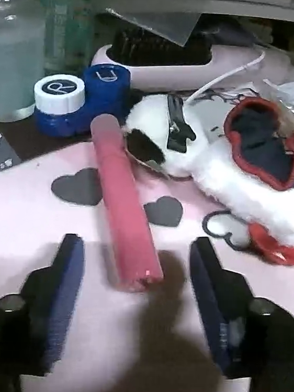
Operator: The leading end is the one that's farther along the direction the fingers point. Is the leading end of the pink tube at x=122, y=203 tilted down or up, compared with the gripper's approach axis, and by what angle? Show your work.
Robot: Ends: upper x=100, y=115; lower x=144, y=291
Axis, lower to upper (right, down, forward): [-0.24, -0.75, 0.61]
Fingers: [-0.06, -0.36, 0.93]
Result: up by 29 deg
